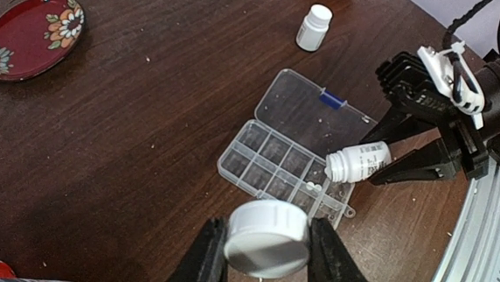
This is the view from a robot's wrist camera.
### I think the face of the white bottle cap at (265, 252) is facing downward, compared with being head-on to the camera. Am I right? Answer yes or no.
Yes.

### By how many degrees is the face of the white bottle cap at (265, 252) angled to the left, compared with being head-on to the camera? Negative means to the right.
4

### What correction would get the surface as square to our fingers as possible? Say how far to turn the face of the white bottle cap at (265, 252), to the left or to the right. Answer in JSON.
{"turn": "right", "degrees": 2}

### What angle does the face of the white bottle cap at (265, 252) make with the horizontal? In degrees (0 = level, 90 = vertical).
59°.

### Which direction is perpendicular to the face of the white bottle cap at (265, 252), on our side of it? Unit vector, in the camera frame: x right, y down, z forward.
x=-0.09, y=0.52, z=-0.85

